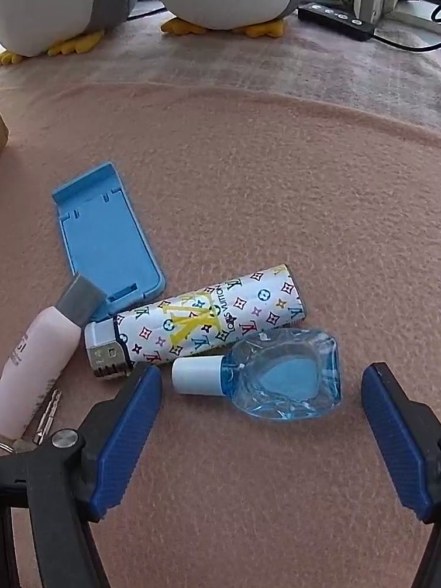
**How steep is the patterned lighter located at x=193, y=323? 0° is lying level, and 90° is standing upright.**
0°.

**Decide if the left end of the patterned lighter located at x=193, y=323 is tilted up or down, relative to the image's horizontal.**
Down.

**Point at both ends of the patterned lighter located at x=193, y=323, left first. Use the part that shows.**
x=87, y=356 and x=298, y=289

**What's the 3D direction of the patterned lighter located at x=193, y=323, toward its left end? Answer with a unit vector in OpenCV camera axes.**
(-0.95, 0.31, 0.00)

